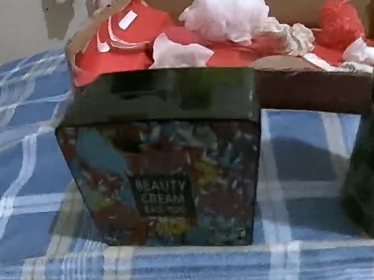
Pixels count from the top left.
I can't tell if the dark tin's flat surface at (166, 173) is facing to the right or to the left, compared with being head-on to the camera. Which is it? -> To the left.
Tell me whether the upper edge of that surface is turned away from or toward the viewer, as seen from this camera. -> Toward the viewer.
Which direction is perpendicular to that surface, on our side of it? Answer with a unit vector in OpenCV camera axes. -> [-0.15, 0.57, -0.81]
